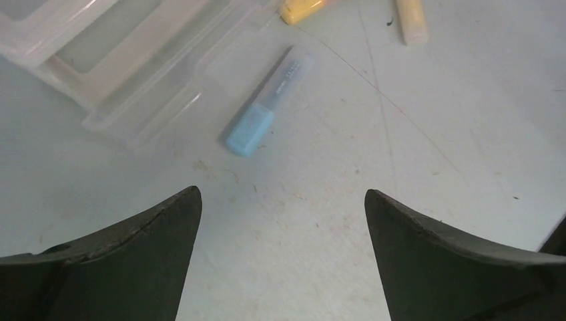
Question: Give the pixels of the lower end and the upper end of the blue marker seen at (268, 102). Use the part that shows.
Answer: (234, 152) and (304, 50)

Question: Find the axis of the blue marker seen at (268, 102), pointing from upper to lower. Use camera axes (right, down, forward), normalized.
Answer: (-0.51, 0.82, -0.27)

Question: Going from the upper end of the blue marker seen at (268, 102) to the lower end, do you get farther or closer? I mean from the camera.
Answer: Closer.

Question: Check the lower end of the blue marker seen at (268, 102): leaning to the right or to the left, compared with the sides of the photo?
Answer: Left.

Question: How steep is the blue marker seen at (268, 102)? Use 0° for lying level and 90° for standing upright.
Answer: 4 degrees.

